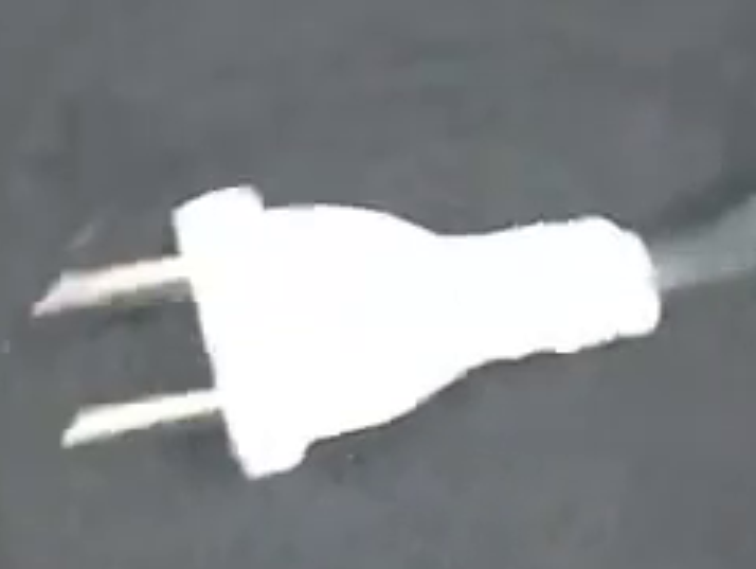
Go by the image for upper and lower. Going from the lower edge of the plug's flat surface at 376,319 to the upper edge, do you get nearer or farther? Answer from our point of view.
nearer
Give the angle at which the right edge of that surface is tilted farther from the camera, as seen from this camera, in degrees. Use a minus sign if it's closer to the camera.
1
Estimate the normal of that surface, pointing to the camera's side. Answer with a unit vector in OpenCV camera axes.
[0.02, 0.24, -0.97]
